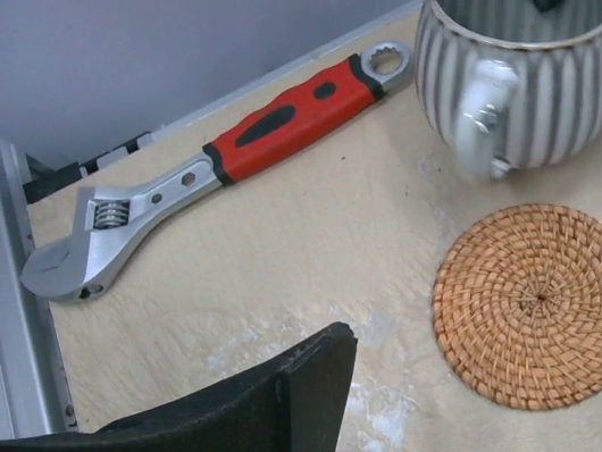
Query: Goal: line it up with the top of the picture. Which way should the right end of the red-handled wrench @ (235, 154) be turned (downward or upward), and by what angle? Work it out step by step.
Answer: Ends: right (410, 54); left (18, 280)
Result: Turn it downward by 30°
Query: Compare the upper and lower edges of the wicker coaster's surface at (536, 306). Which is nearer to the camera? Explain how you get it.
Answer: Normal (right, down, forward): [-0.43, -0.40, -0.81]
Result: The lower edge
